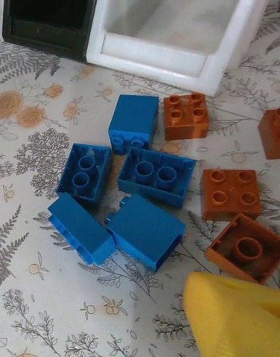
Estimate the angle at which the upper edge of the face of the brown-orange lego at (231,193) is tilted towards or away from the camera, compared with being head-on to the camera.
away by 27°

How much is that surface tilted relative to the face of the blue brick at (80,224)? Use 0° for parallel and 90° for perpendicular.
1°

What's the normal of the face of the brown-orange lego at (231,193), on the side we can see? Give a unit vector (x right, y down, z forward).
(-0.01, -0.49, -0.87)

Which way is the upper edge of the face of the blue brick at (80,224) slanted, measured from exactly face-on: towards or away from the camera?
away

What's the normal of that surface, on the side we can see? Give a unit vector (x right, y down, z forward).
(-0.02, -0.48, -0.88)

